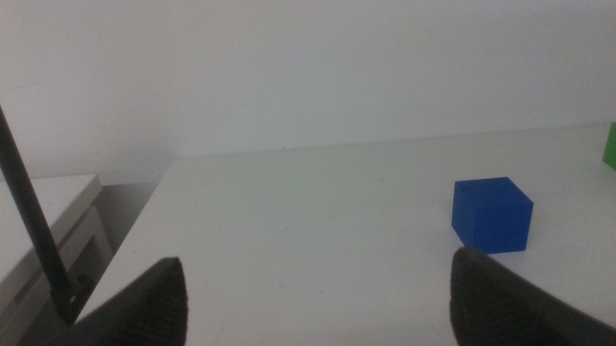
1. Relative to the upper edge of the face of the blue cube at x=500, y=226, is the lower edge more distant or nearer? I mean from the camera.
more distant
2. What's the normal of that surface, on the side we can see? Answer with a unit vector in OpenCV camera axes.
(0.04, 0.47, -0.88)
